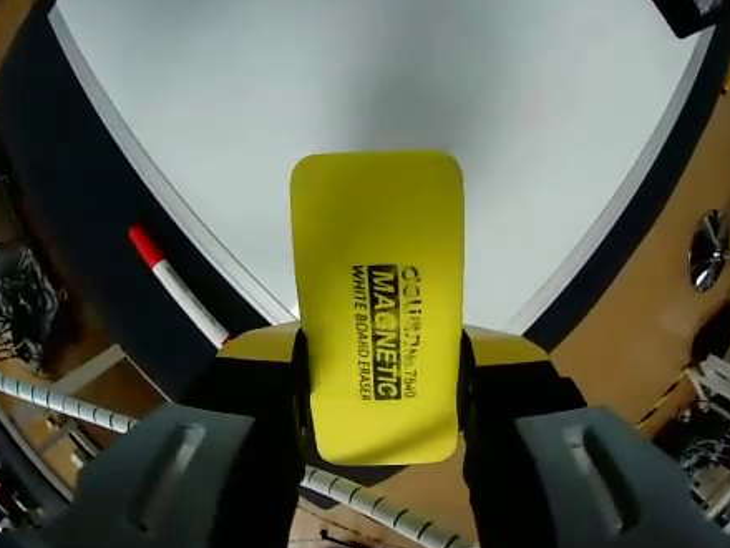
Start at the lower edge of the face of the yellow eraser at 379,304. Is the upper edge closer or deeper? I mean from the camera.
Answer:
Closer
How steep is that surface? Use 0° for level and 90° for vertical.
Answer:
8°
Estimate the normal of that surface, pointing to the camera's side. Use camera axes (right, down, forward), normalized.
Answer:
[-0.02, 0.14, -0.99]
